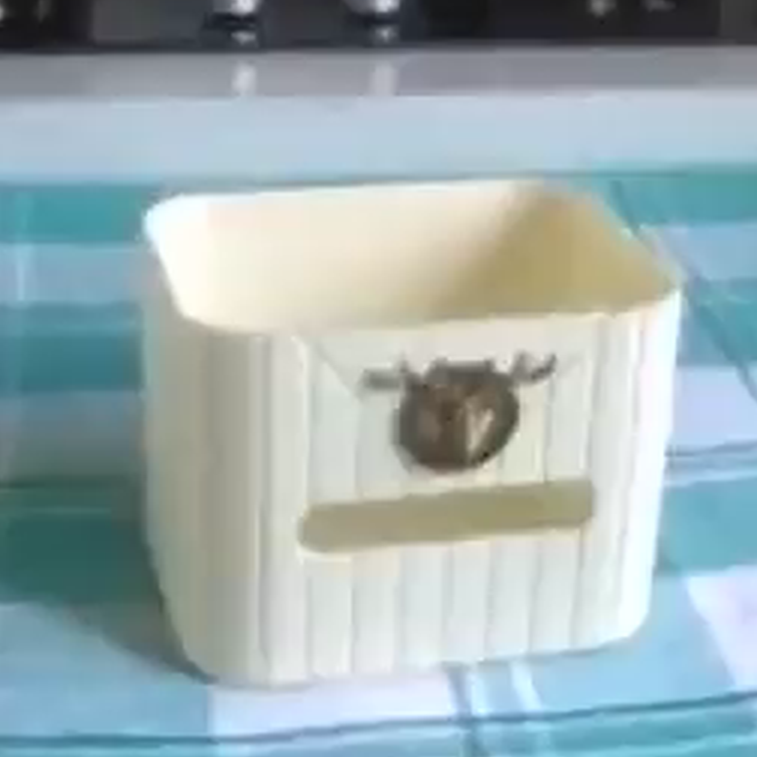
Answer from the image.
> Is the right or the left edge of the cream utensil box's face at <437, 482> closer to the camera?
left
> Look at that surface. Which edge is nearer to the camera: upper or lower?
upper
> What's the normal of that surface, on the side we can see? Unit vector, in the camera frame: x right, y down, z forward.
(0.23, 0.42, -0.88)
